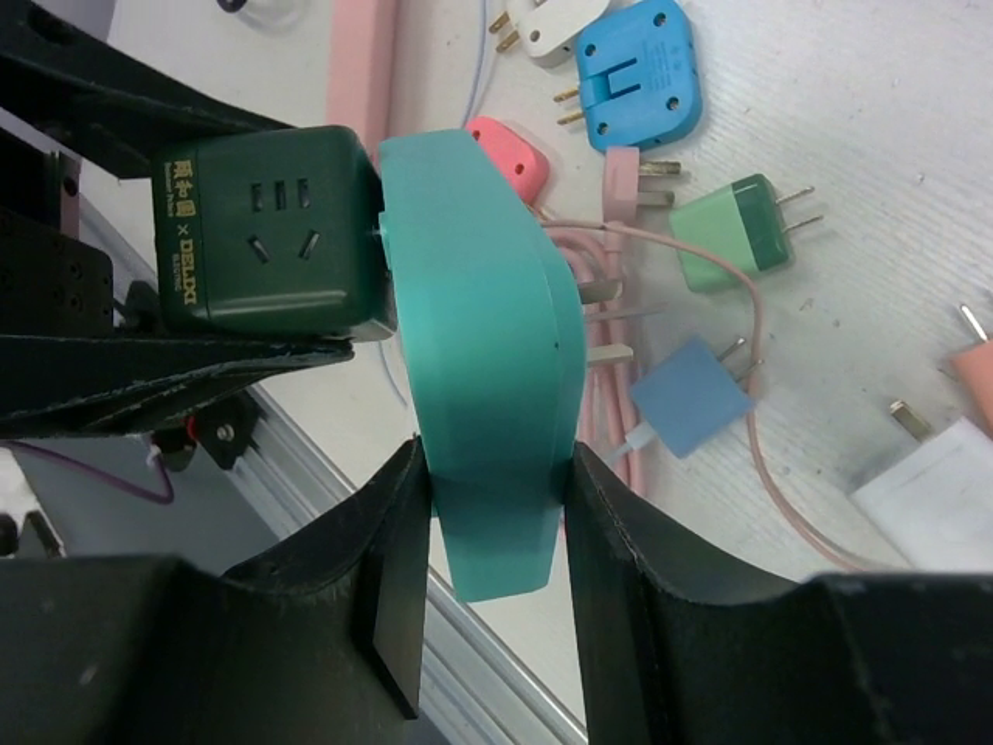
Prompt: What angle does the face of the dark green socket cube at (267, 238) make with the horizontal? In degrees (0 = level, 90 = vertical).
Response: 36 degrees.

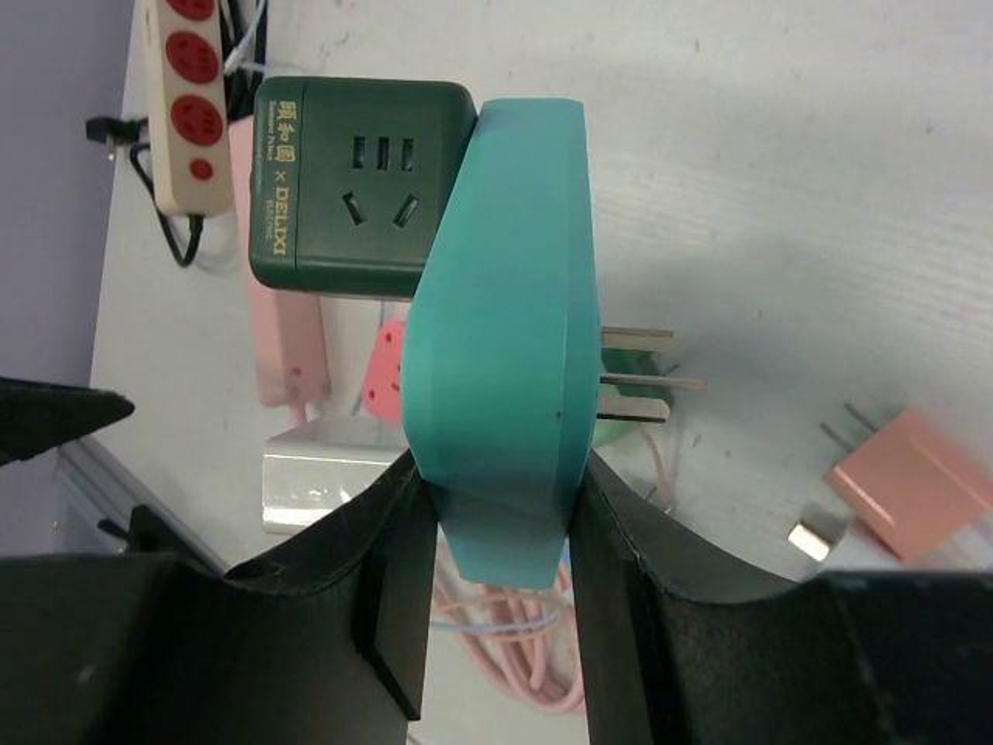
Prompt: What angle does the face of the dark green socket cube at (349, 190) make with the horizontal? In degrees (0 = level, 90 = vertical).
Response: 30 degrees.

